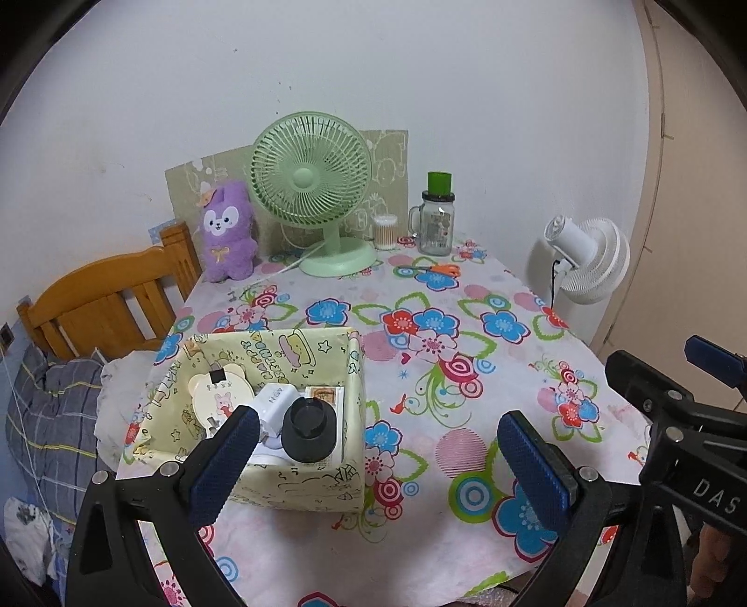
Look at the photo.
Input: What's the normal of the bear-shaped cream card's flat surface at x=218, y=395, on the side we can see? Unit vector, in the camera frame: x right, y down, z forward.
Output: (0.58, -0.27, -0.77)
